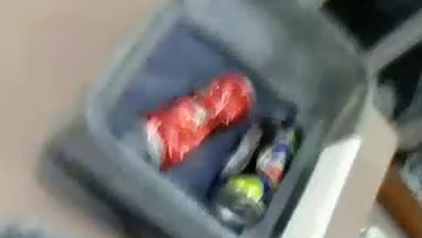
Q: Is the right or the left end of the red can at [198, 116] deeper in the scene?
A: right
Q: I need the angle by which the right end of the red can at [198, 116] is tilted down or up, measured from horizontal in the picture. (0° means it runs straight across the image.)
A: up by 32 degrees
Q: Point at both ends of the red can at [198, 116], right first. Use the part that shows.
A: [252, 84] and [145, 150]
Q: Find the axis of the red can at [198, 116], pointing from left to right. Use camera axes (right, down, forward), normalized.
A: x=0.65, y=-0.42, z=0.63
